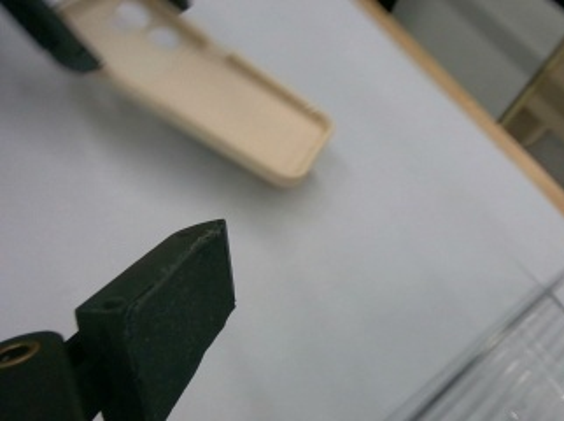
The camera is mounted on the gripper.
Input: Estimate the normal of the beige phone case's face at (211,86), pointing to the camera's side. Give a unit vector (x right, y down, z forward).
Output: x=0.32, y=-0.49, z=-0.81
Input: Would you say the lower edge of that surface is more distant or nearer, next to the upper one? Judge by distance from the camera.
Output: Nearer
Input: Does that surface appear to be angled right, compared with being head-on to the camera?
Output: Yes
